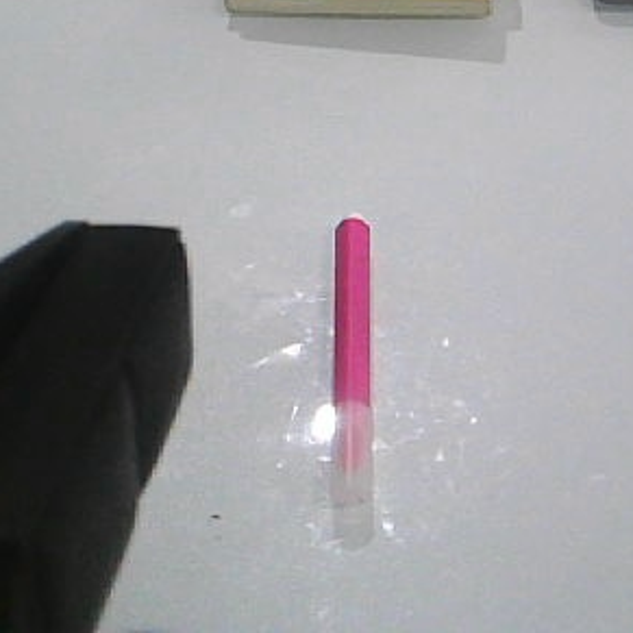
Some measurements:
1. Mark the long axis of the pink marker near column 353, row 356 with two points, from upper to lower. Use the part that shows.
column 351, row 218 and column 355, row 504
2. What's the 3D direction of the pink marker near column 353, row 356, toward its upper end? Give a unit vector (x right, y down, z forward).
x=-0.01, y=-0.90, z=0.44
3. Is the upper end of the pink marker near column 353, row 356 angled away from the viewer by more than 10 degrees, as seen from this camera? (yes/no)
yes
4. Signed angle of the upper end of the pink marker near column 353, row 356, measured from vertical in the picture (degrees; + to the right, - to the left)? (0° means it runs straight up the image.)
-1
